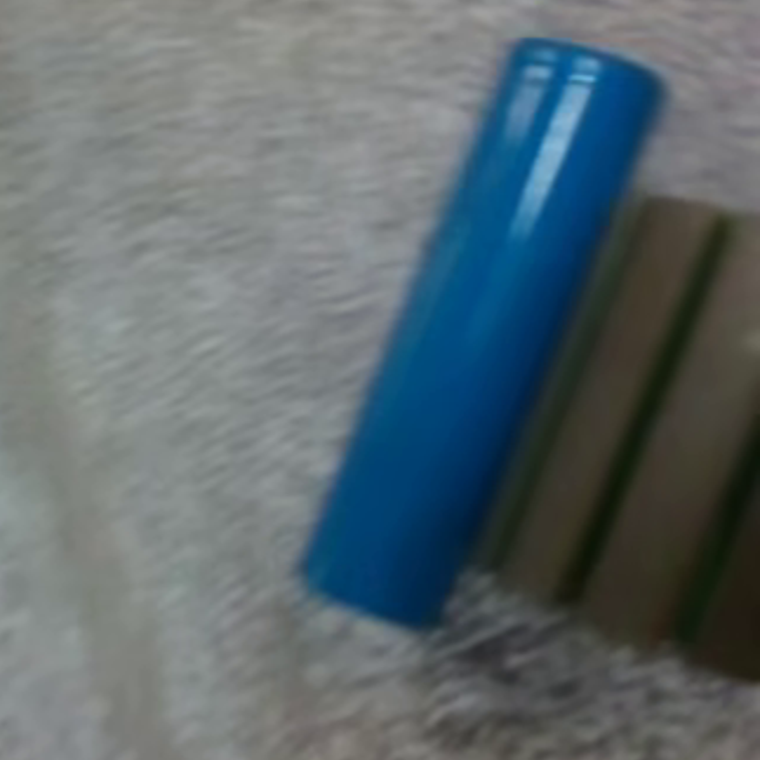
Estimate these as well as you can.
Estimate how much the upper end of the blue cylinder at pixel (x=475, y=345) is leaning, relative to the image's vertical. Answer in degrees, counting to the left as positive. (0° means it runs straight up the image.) -22
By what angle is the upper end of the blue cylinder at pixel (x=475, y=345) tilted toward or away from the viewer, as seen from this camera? 0 degrees
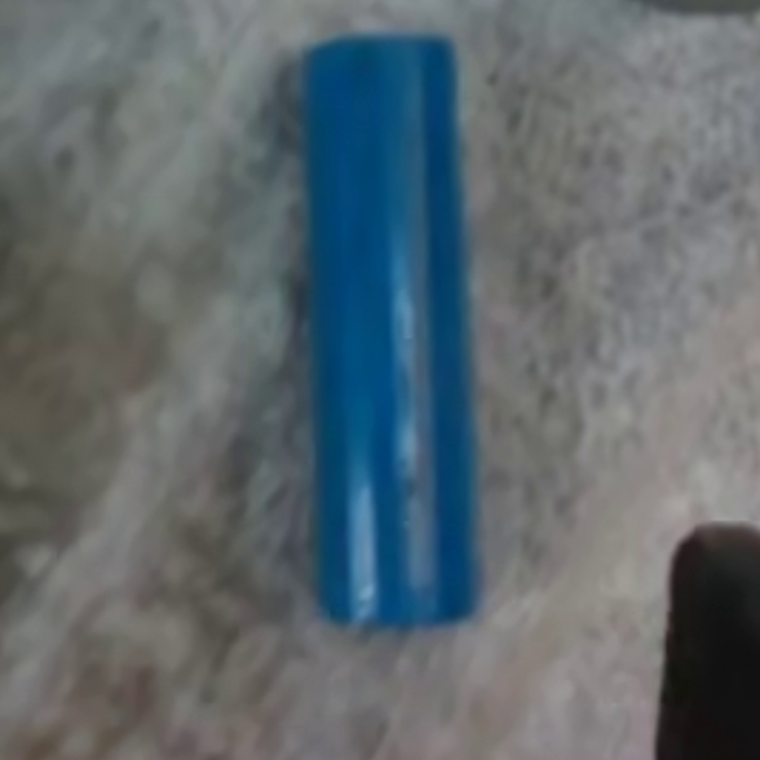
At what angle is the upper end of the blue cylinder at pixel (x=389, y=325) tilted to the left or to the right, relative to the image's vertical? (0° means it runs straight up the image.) to the left by 2 degrees
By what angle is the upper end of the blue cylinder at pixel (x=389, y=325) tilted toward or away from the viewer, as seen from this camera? away from the viewer by 2 degrees
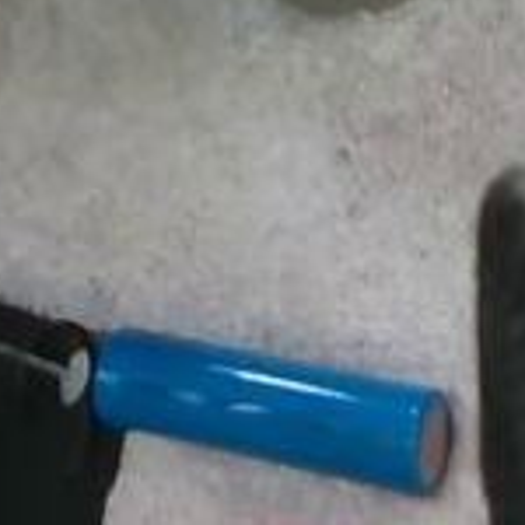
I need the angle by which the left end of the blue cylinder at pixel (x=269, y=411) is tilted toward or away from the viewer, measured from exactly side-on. away from the viewer by 26 degrees
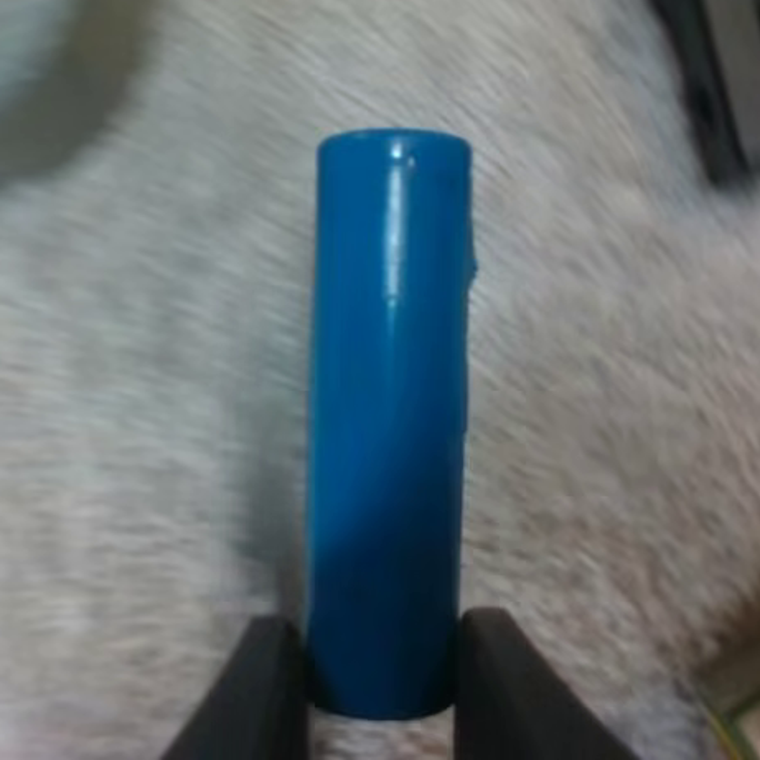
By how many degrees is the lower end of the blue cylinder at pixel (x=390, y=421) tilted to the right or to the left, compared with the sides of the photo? to the left by 2 degrees
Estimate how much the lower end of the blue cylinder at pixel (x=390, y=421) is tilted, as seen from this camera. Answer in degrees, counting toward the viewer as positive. -5
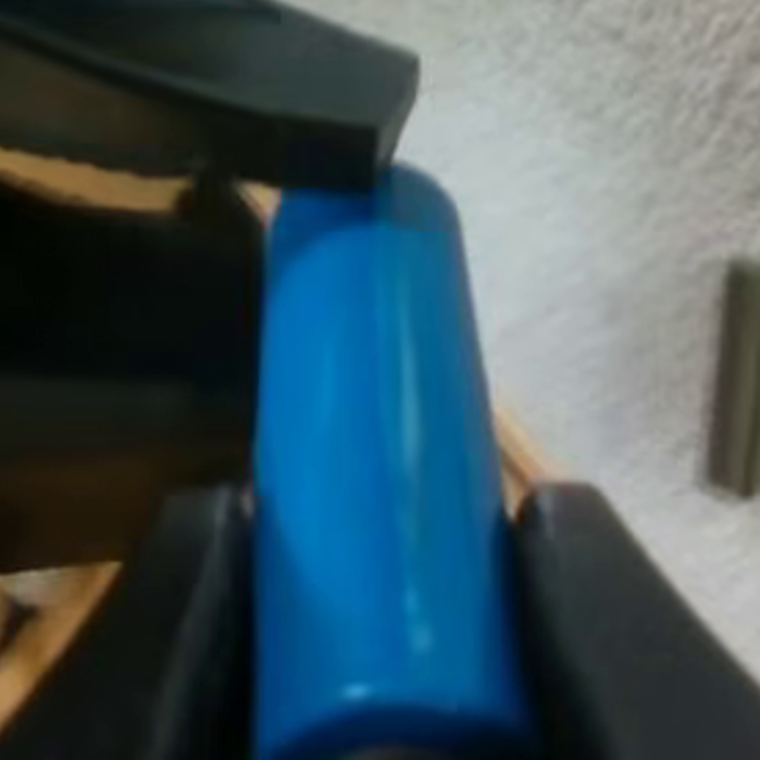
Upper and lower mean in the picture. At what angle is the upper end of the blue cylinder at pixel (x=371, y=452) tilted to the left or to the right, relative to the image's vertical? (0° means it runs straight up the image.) to the left by 2 degrees
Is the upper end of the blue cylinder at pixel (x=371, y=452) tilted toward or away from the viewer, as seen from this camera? away from the viewer
